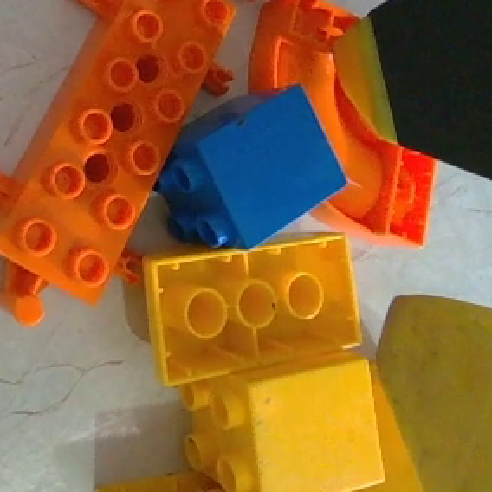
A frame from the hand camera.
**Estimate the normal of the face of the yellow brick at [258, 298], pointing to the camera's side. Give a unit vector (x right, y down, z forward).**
[0.55, 0.07, -0.84]

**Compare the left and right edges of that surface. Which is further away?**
right

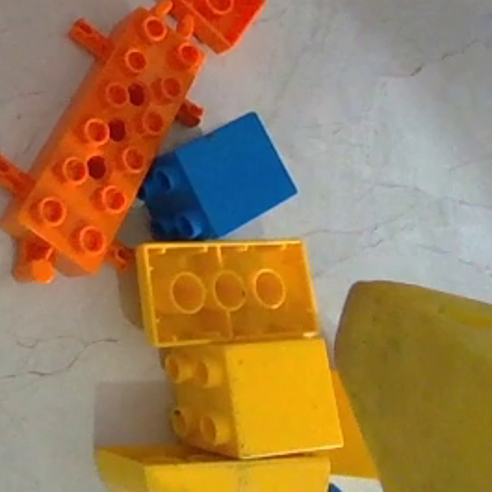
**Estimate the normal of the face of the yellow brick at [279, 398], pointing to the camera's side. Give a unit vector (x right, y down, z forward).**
[0.58, -0.13, -0.80]

